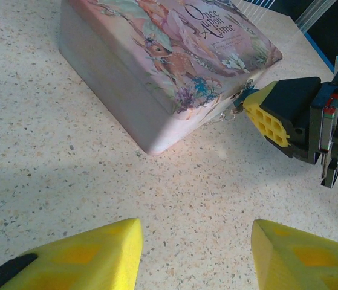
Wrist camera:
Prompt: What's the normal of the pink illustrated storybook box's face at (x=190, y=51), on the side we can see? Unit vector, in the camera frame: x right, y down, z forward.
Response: [0.37, -0.49, -0.79]

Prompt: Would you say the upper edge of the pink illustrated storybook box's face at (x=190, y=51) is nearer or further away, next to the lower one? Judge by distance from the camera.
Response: further away

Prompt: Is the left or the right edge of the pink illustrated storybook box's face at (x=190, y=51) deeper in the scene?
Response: right

